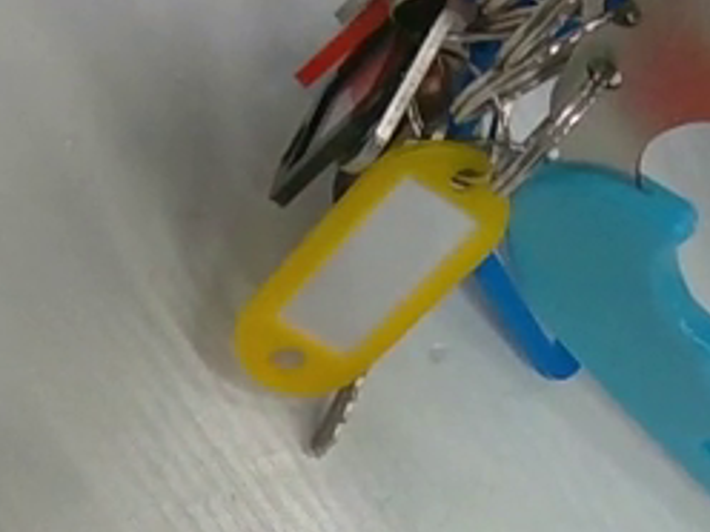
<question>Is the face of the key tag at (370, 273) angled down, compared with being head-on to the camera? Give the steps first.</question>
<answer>Normal (right, down, forward): x=0.02, y=0.61, z=-0.80
Result: yep</answer>
